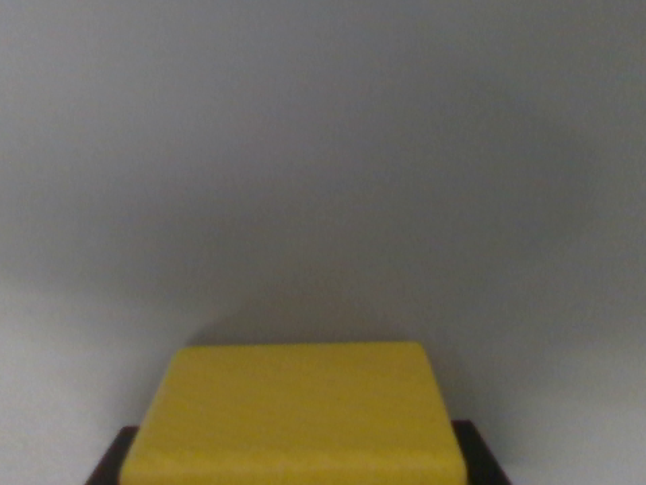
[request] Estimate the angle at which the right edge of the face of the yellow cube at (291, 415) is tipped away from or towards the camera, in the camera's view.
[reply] towards the camera by 2°
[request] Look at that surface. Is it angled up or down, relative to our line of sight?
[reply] up
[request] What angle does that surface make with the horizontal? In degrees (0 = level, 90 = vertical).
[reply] 85°
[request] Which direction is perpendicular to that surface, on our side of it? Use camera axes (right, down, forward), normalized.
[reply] x=-0.01, y=-0.95, z=-0.31
